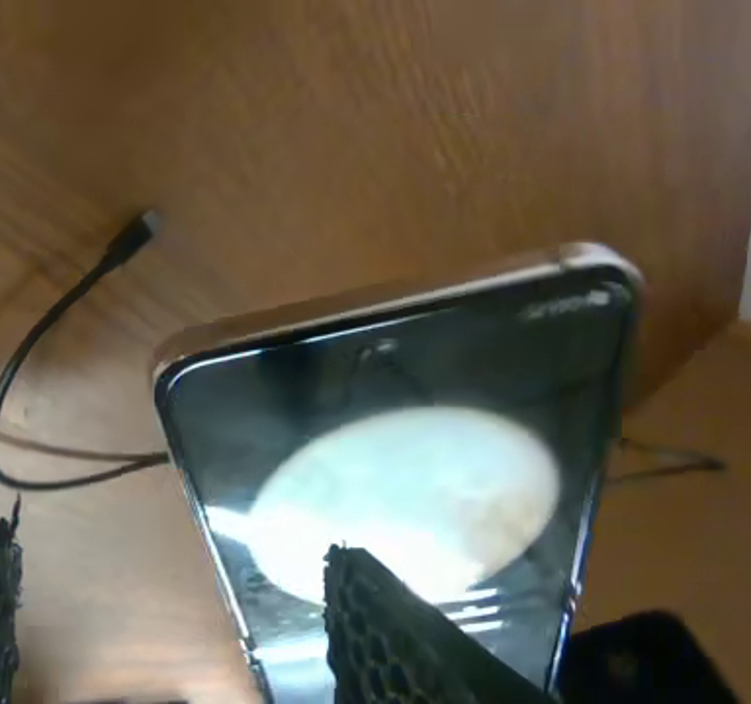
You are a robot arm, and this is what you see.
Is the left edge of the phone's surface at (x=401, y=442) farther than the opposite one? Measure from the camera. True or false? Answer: False.
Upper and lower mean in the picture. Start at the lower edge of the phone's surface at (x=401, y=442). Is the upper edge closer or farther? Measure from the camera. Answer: Closer.
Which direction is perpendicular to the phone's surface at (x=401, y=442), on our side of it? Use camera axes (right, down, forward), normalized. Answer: (0.27, 0.56, -0.78)
